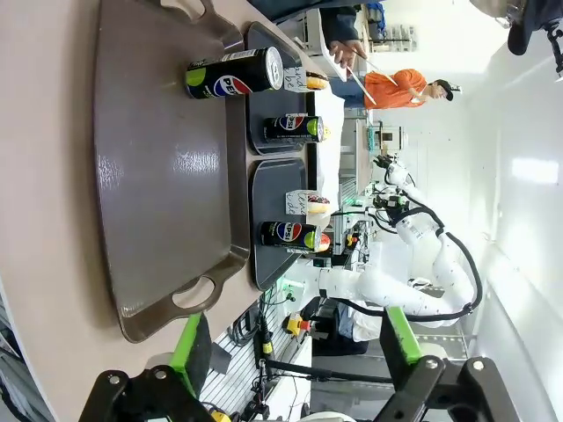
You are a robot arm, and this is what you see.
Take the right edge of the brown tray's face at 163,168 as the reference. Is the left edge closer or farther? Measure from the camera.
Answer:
Closer.
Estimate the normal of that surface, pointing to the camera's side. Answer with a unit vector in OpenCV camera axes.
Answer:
x=0.93, y=0.03, z=-0.36
